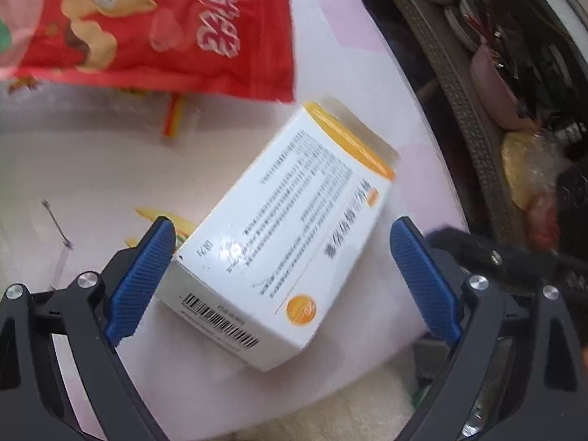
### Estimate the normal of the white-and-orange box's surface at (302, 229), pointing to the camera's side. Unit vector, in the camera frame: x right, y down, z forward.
[0.42, -0.29, -0.86]

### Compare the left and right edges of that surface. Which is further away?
Right

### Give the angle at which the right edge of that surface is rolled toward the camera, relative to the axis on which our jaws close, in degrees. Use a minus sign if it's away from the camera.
-21

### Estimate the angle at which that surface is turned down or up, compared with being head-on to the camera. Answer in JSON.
{"direction": "up", "degrees": 17}

